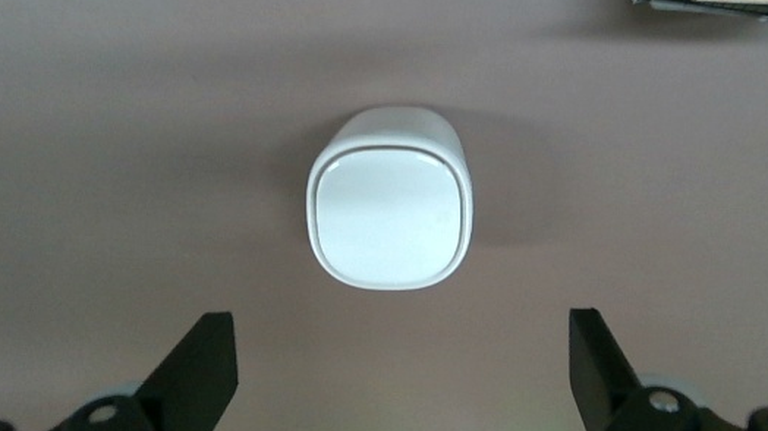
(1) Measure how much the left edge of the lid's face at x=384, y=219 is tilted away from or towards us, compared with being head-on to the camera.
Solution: 5 degrees away from us
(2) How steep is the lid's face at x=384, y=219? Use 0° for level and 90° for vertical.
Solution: 2 degrees
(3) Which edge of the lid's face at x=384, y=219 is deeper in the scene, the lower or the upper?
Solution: the lower edge
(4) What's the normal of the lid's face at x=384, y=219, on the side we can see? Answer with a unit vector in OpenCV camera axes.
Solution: [-0.08, 0.39, -0.92]
